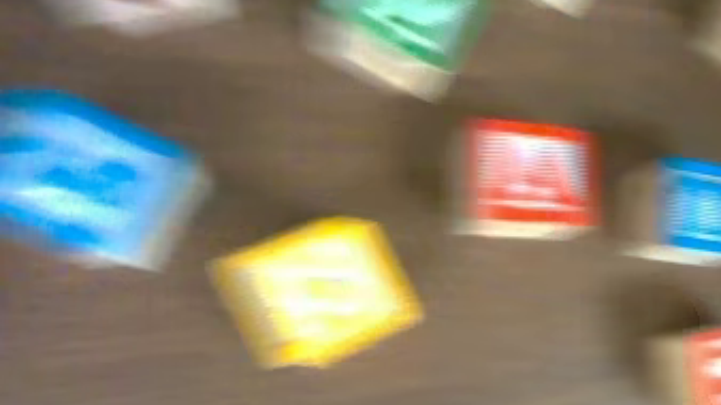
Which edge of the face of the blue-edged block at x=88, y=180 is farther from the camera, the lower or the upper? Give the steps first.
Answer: Normal (right, down, forward): (0.05, -0.18, -0.98)
Result: the upper edge
